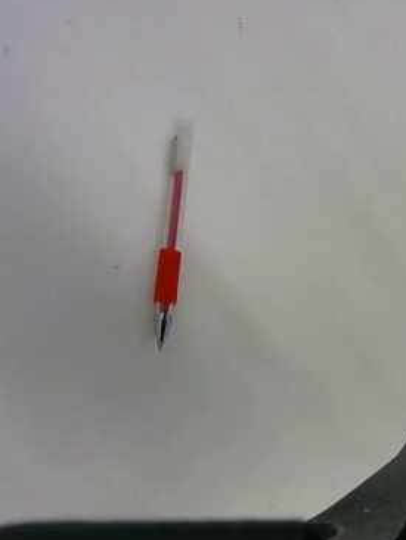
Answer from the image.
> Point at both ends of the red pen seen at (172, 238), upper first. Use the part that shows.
(185, 125) and (159, 348)
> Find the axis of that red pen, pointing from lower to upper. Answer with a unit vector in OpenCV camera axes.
(0.10, -0.89, 0.45)
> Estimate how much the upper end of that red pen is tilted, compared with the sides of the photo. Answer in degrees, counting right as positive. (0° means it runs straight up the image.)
6
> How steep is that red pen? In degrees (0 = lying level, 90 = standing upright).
4°
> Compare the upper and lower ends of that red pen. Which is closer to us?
Lower
